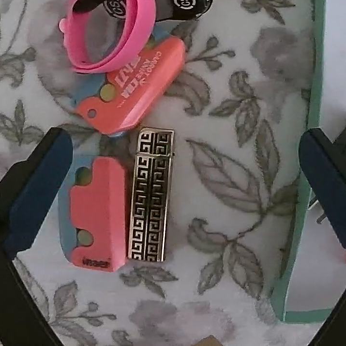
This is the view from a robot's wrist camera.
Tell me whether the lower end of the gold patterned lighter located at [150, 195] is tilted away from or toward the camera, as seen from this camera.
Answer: Away.
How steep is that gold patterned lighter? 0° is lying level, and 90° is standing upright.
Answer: 0 degrees.
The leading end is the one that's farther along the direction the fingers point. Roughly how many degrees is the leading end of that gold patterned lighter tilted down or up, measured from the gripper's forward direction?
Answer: Up by 56 degrees.
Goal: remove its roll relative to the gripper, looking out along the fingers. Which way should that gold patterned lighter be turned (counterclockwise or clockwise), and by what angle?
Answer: Turn it counterclockwise by 5 degrees.
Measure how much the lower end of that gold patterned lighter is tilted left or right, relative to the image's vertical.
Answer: Left by 4 degrees.
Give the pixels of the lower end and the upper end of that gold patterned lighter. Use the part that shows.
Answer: [145, 262] and [155, 128]
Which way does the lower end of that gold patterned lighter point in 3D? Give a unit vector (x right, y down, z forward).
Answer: [-0.07, 0.99, 0.09]
